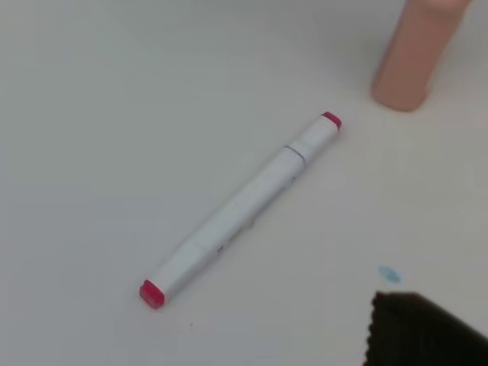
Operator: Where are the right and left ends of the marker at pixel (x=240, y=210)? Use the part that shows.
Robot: (x=336, y=116) and (x=146, y=302)
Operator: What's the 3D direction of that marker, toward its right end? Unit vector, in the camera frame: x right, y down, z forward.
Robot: (0.64, -0.62, 0.46)
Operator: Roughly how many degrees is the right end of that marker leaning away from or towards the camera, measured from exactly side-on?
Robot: 26 degrees away
